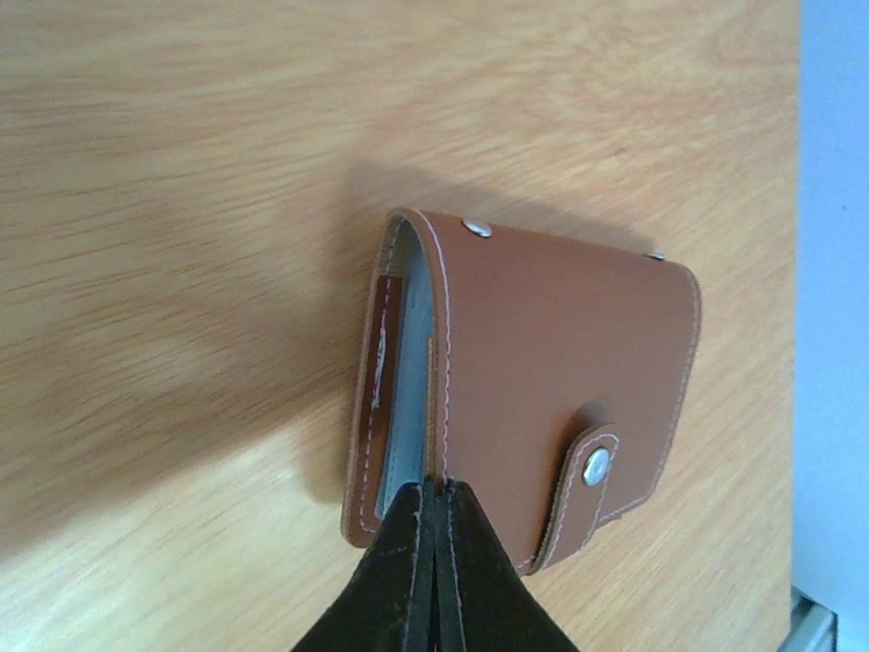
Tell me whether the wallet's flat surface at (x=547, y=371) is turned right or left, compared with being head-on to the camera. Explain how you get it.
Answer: Normal (right, down, forward): x=0.64, y=0.07, z=-0.76
Result: Right
